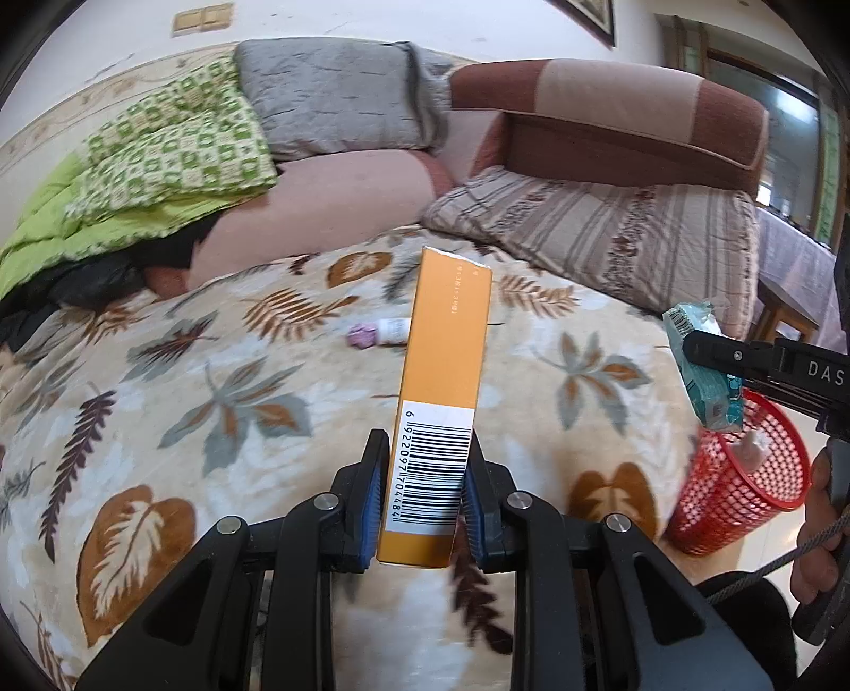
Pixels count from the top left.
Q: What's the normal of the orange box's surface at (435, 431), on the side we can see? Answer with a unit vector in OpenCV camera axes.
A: x=0.15, y=-0.09, z=-0.99
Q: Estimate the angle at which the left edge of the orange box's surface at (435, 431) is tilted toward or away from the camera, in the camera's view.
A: Toward by 11°.
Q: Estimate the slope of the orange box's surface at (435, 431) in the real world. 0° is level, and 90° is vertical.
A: 50°.
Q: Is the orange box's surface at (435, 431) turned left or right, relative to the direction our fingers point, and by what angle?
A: Right by 8°.
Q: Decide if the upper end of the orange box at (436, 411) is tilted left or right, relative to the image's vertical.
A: Right.
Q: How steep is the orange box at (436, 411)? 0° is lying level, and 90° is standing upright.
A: 48°.
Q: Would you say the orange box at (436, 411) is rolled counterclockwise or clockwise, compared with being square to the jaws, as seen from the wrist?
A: Clockwise.
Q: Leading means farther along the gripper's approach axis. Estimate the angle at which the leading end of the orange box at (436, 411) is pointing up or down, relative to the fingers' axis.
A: Up by 70°.
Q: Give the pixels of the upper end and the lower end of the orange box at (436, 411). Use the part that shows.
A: (460, 251) and (409, 568)
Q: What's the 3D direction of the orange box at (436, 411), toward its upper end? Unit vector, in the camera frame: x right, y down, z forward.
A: x=0.16, y=-0.98, z=0.11
